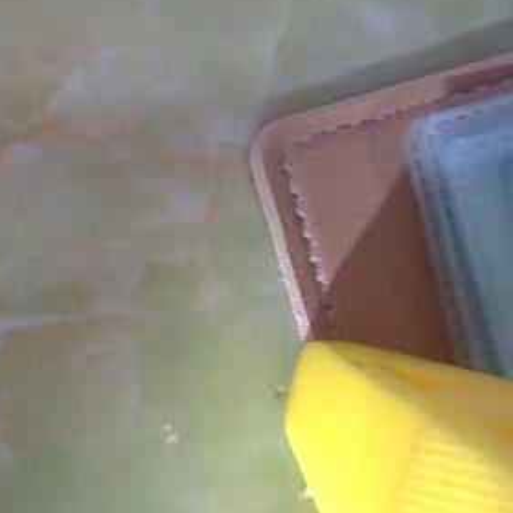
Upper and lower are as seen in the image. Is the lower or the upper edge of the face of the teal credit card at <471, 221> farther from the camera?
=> Lower.
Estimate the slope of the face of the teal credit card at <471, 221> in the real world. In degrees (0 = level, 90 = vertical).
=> 21°.
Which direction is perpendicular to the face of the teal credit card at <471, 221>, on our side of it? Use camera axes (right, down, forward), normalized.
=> [0.01, 0.29, -0.96]
